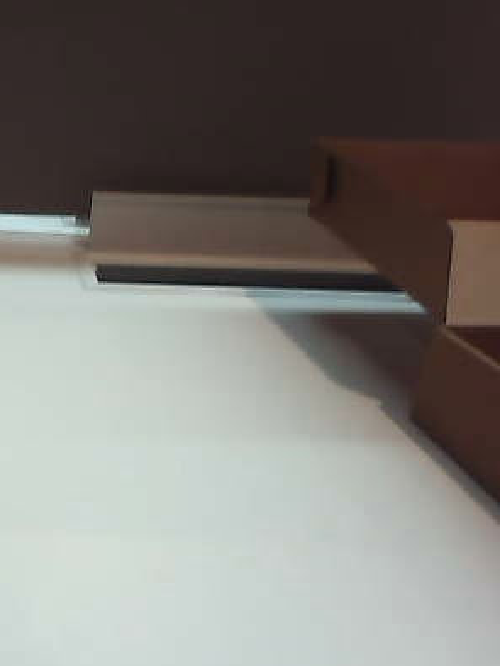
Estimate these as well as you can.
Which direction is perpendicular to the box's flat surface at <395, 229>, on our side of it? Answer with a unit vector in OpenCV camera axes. [-0.94, 0.07, -0.33]
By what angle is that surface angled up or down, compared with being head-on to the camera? 5 deg down
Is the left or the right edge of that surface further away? left
